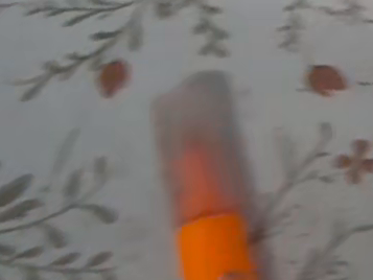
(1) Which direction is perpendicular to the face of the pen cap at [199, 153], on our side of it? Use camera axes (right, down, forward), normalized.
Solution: (-0.39, -0.29, -0.87)
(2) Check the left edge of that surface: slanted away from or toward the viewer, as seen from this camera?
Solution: away
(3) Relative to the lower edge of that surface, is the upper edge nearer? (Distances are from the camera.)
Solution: no
